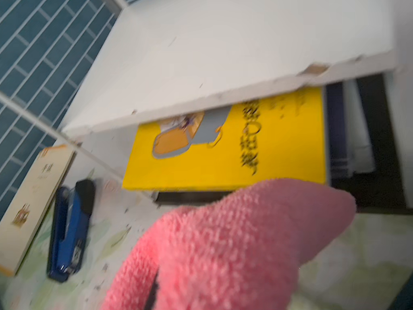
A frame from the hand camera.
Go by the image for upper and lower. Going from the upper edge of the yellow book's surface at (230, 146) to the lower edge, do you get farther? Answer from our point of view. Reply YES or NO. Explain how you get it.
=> Normal (right, down, forward): x=-0.49, y=-0.45, z=-0.75
Result: NO
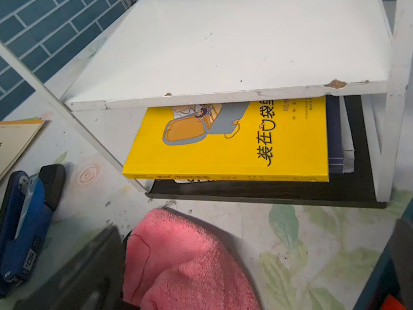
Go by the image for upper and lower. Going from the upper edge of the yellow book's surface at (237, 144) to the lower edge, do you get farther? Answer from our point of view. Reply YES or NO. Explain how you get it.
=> Normal (right, down, forward): x=-0.36, y=-0.49, z=-0.80
Result: NO
